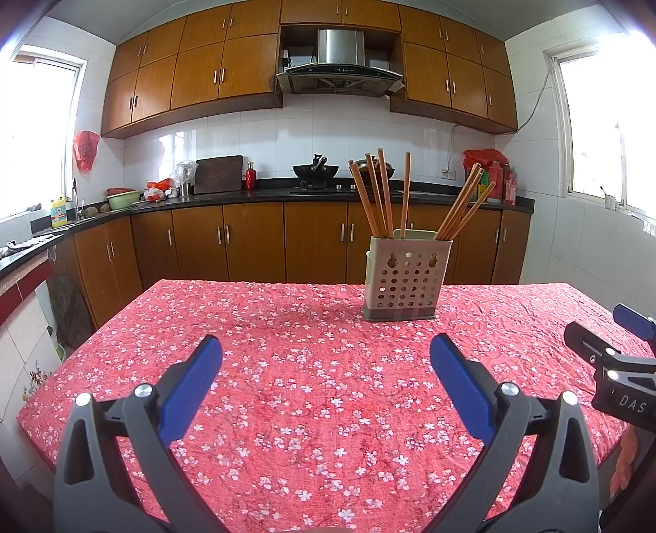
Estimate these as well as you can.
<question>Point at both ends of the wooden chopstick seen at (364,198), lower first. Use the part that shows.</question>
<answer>(377,238) and (351,159)</answer>
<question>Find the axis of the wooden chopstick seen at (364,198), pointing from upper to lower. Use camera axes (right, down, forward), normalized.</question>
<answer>(0.35, 0.70, 0.62)</answer>
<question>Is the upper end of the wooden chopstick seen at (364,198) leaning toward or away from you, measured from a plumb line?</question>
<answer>Toward.</answer>
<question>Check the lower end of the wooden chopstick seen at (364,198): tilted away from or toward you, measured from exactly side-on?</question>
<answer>Away.</answer>
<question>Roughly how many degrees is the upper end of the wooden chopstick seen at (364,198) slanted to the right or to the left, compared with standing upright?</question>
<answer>Left by 20 deg.</answer>
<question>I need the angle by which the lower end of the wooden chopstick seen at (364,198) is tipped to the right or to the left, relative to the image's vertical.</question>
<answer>Right by 18 deg.</answer>
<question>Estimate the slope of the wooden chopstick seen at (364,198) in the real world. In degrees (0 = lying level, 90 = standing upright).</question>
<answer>60 deg.</answer>
